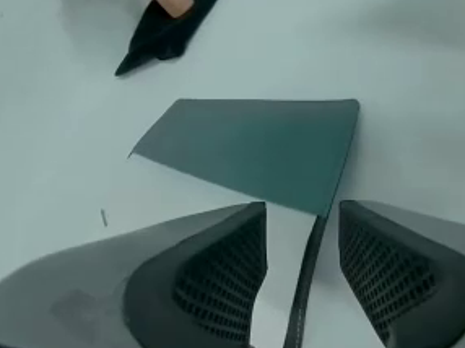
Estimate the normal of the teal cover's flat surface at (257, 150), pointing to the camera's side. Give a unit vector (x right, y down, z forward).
(-0.61, -0.33, -0.72)
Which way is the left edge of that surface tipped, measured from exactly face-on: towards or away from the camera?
Away.
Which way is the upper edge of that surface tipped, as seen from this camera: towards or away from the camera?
Away.
